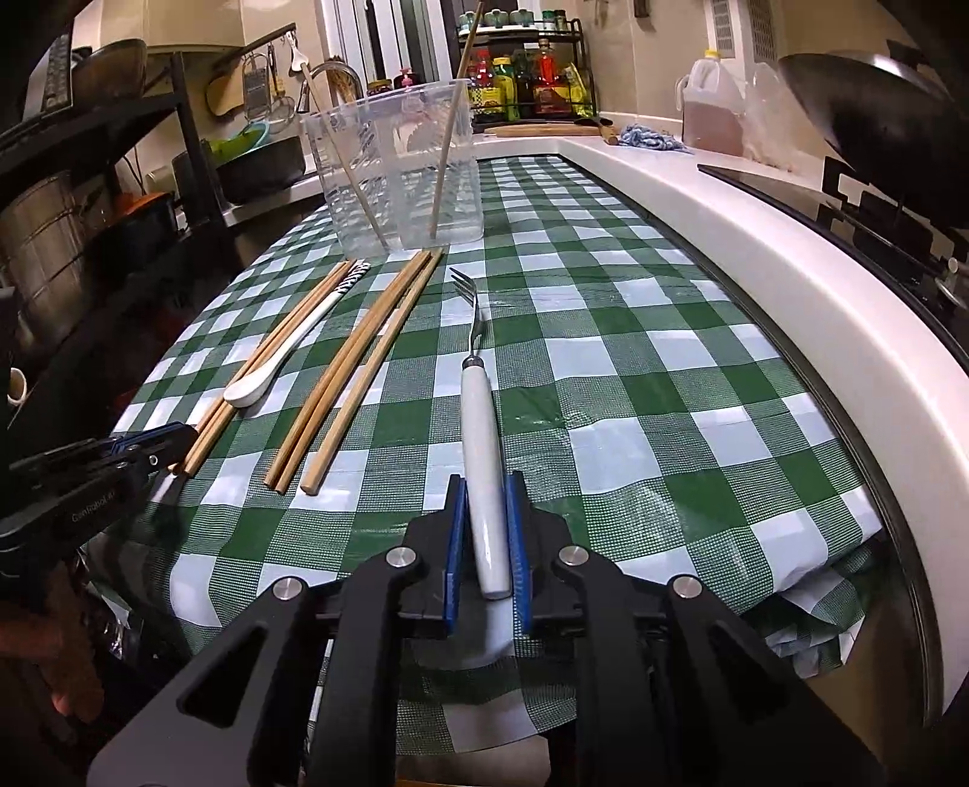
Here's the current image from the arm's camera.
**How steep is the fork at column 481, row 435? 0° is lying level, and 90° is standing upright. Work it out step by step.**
Ends: upper column 471, row 269; lower column 491, row 600
Axis, lower to upper (right, down, forward): (-0.05, -0.63, 0.77)
Up: (-0.12, -0.72, -0.68)
Result: 4°

